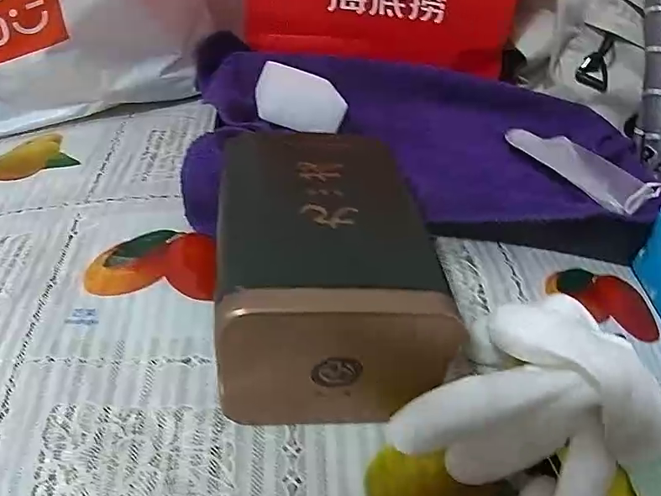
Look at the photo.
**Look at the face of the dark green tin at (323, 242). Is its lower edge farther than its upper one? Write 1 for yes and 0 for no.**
0

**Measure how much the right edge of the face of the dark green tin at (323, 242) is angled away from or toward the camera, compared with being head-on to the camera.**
Away by 9°

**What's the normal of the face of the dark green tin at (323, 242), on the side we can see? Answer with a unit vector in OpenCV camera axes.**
x=0.11, y=-0.76, z=-0.64

